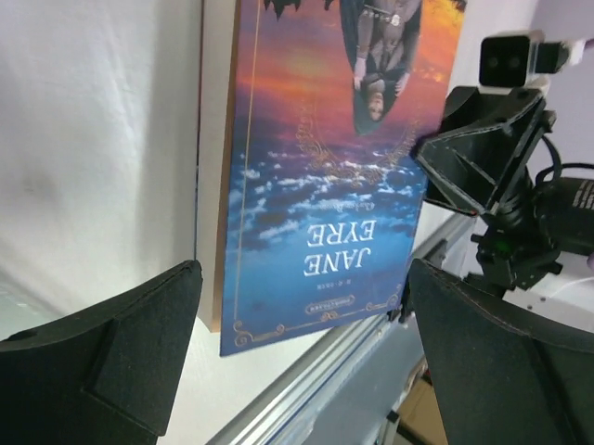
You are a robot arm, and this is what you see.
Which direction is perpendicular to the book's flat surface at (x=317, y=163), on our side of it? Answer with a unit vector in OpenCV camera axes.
[0.52, 0.33, -0.79]

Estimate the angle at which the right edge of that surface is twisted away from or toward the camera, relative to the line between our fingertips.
away by 33°

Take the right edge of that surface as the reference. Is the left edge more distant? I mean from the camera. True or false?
false

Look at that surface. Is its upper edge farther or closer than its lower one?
closer

